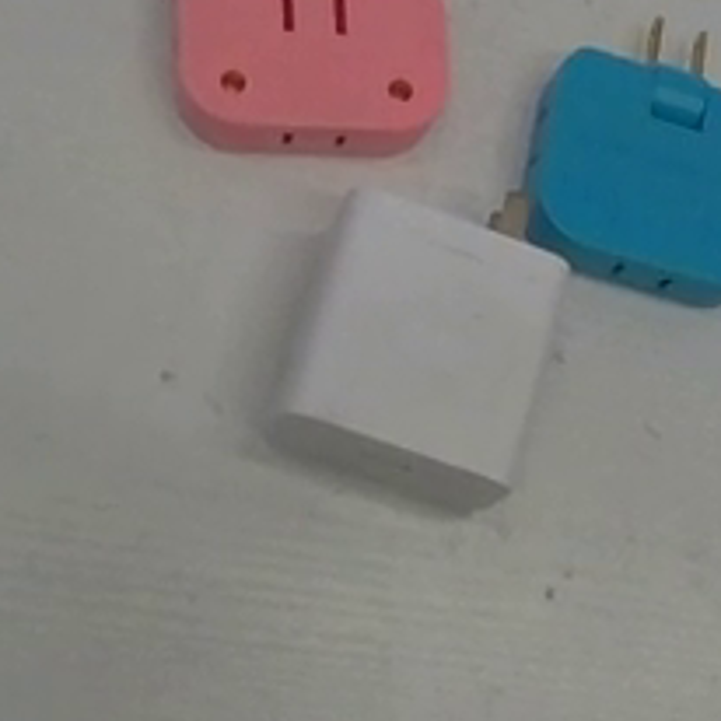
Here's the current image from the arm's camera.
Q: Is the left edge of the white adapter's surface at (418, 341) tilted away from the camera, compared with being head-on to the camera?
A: No
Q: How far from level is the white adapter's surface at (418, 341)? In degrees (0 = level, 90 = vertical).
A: 1°
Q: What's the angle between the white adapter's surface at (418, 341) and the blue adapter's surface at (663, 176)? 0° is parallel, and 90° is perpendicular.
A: 1°
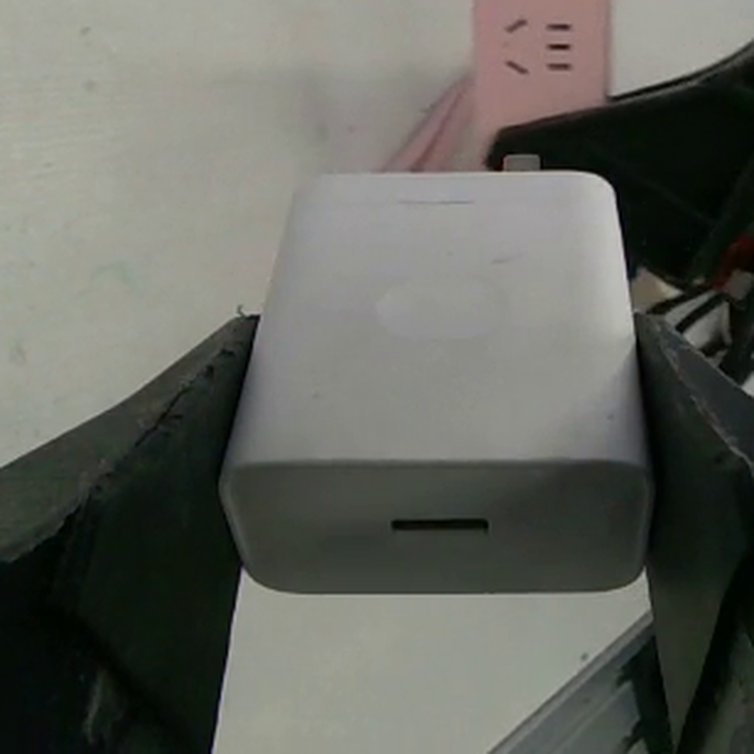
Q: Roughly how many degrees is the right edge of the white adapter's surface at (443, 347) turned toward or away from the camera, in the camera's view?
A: 3° toward the camera
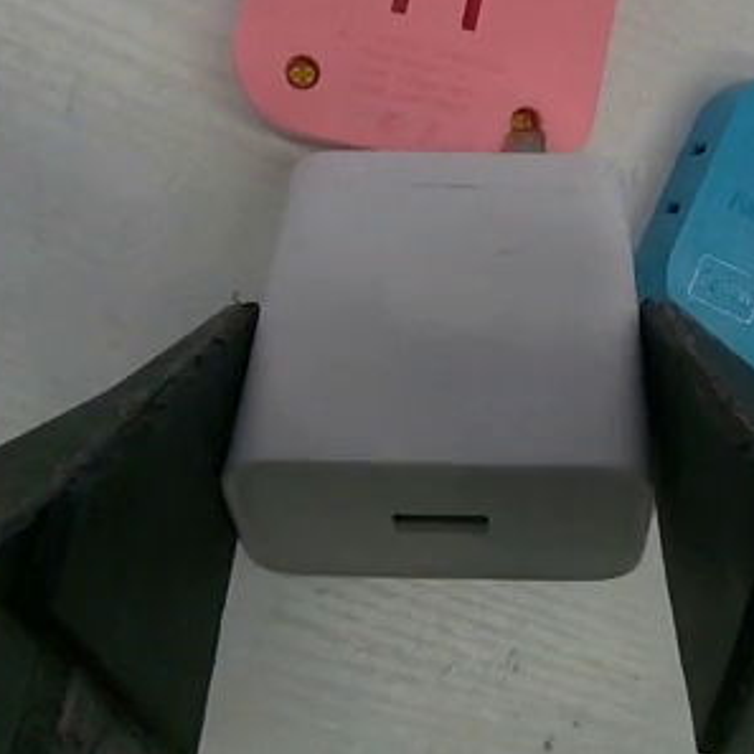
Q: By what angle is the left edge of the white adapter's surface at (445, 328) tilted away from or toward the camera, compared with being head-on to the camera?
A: 2° away from the camera
